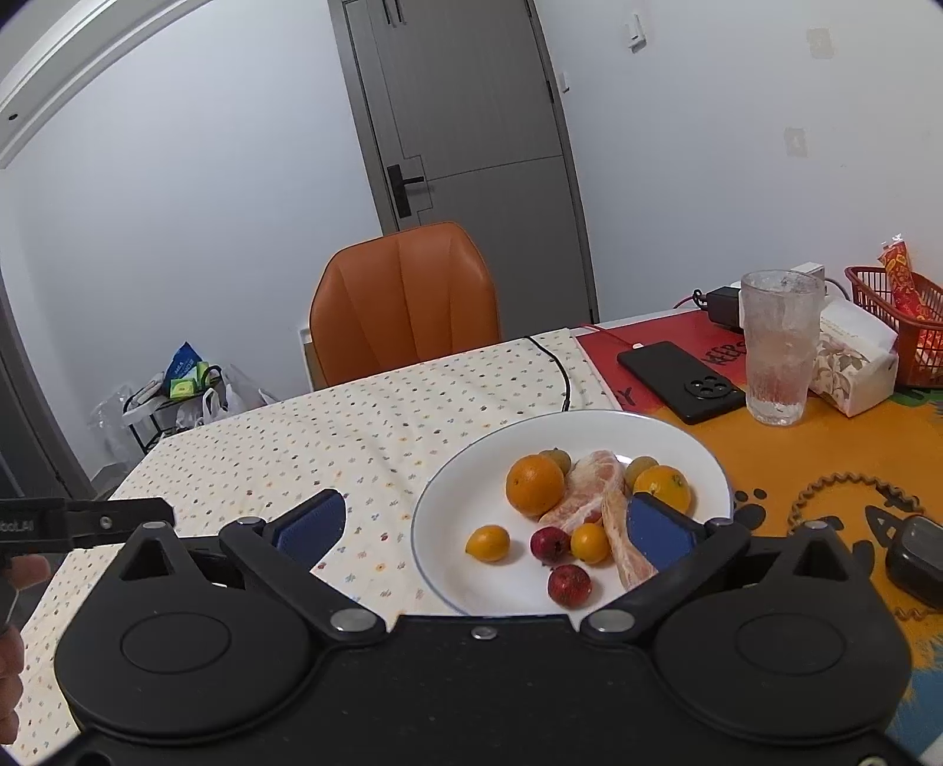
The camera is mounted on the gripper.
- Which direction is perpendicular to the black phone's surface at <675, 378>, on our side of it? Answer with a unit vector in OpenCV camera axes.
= [-0.25, -0.87, -0.42]
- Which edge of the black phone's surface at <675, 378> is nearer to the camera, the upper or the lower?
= the lower edge
